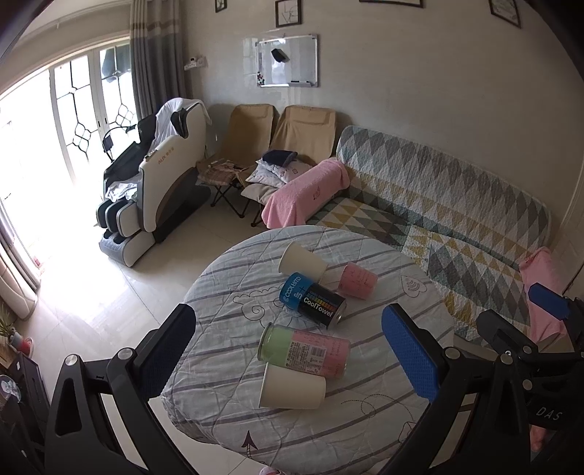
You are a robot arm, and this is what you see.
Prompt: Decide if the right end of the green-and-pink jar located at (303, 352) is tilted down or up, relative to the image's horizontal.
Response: down

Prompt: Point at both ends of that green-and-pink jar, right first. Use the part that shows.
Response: (347, 361) and (260, 340)

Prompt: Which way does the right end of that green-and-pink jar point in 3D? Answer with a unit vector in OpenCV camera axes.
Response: [0.96, 0.18, -0.22]

